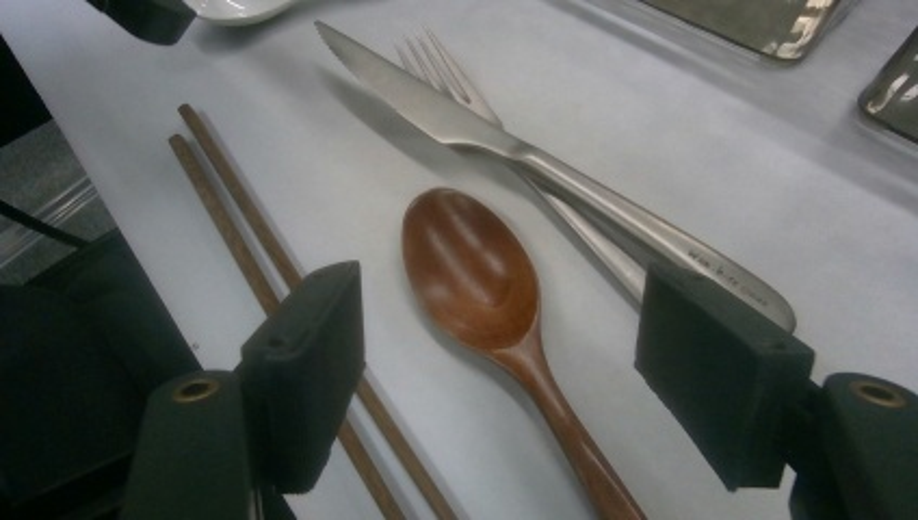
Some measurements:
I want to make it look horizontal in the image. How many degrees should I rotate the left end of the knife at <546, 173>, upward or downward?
Turn it 30 deg down
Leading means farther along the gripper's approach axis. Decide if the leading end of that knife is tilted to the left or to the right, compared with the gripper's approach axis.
Left
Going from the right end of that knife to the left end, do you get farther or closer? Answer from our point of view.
Farther
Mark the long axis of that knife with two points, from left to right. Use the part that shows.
<310, 38> and <800, 319>
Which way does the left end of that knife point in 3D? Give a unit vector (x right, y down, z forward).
x=-0.79, y=-0.54, z=0.30
